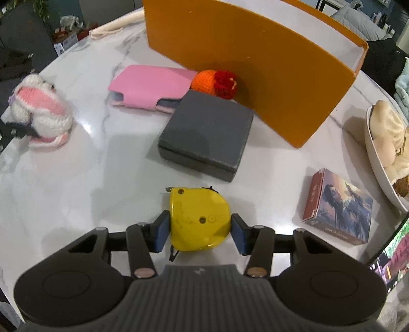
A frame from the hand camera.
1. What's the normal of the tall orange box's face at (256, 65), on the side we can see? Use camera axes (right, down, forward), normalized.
[-0.70, 0.62, -0.36]
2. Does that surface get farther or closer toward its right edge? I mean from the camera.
closer
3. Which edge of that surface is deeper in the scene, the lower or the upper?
lower
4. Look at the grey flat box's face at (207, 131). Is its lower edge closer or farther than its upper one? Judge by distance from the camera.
closer
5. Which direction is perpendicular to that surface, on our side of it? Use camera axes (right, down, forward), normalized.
[0.06, -0.40, -0.91]
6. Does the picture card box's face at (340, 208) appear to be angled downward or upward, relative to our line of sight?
up
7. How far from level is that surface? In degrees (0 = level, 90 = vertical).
1 deg
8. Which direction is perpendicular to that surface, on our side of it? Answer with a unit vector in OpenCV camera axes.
[0.05, -0.42, -0.91]
